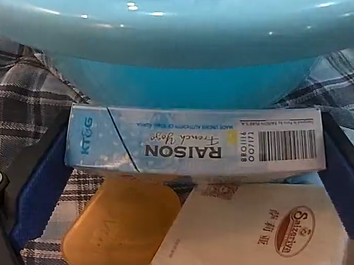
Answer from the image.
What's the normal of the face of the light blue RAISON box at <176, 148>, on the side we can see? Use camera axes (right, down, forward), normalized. x=-0.05, y=-0.09, z=-0.99
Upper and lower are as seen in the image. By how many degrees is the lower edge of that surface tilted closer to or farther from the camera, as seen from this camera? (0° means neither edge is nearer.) closer to the camera by 2 deg
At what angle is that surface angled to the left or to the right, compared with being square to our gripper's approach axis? to the left by 1 deg
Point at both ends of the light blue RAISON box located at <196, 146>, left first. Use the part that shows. <66, 134> and <326, 143>
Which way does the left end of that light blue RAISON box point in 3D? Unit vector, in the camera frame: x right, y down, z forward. x=-1.00, y=-0.05, z=0.03
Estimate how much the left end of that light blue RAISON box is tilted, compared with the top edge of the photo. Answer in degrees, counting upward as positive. 2
